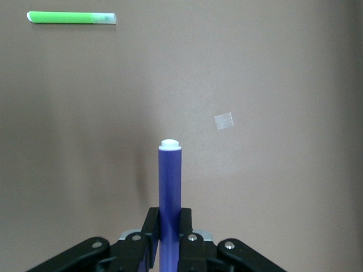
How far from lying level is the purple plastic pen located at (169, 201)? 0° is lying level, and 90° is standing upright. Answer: 3°.
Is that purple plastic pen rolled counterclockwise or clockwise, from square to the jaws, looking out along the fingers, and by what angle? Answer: Clockwise by 2°.
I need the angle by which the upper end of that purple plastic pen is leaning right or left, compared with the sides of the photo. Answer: 0°.
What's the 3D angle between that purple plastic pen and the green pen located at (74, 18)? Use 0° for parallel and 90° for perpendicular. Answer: 88°.
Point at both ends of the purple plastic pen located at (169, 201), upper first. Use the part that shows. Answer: (169, 139) and (169, 271)
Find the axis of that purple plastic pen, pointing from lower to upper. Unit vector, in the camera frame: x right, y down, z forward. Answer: x=0.01, y=-1.00, z=0.00
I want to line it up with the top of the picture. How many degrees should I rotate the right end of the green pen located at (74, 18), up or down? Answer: Turn it up by 1°.
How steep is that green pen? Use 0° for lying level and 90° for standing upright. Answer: 2°.
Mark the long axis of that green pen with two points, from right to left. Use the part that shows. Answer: (115, 18) and (27, 16)
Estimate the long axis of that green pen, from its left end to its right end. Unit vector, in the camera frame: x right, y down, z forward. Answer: x=1.00, y=-0.02, z=0.08
